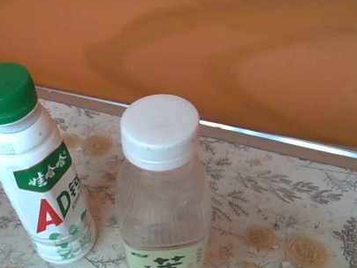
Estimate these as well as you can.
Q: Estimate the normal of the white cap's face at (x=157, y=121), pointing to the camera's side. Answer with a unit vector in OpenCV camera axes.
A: (0.03, -0.71, -0.71)
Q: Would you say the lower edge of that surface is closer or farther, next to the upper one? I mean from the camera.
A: Closer
